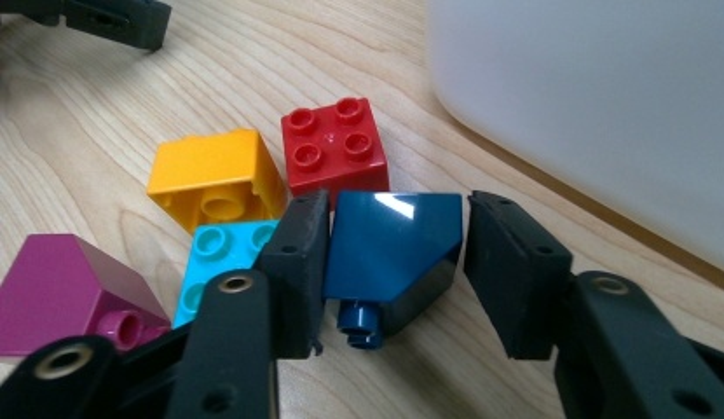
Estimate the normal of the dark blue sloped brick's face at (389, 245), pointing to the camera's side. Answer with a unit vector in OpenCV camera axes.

(-0.05, -0.50, -0.86)

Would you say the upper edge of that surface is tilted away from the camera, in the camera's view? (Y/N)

Y

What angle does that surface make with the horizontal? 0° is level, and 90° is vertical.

4 degrees

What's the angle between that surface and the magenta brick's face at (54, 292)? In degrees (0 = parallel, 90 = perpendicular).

4 degrees

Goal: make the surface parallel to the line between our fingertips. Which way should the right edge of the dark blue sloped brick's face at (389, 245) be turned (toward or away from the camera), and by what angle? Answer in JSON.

{"turn": "away", "degrees": 3}

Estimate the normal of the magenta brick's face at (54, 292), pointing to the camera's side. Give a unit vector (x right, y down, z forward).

(-0.12, -0.51, -0.85)

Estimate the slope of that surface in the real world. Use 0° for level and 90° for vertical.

0 degrees

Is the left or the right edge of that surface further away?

the left edge

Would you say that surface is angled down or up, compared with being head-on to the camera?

up

